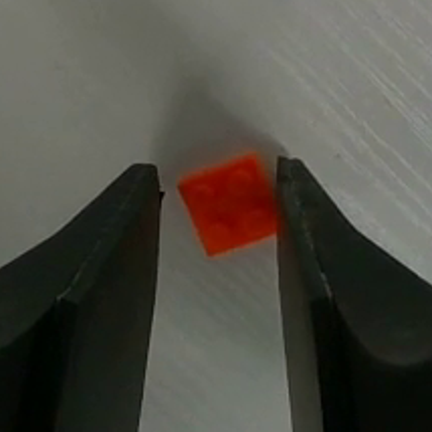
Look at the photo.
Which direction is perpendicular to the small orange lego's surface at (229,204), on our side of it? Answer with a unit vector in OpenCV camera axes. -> (-0.16, 0.31, -0.94)
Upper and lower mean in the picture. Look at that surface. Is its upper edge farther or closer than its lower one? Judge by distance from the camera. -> Closer.
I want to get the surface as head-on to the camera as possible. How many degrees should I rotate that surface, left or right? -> Turn it right by 8°.
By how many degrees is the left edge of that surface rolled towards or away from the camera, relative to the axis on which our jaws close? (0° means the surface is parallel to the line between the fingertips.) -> Away from the camera by 7°.
